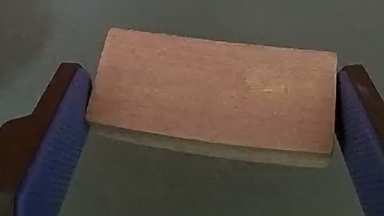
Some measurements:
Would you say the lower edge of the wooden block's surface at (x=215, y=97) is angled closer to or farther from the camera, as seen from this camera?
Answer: Closer.
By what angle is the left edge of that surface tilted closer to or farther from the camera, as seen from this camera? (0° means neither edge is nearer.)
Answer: Farther by 4°.
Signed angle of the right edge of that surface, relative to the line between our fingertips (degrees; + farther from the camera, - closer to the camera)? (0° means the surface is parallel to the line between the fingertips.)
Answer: -5
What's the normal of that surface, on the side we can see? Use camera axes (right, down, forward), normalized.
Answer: (-0.11, -0.27, -0.96)
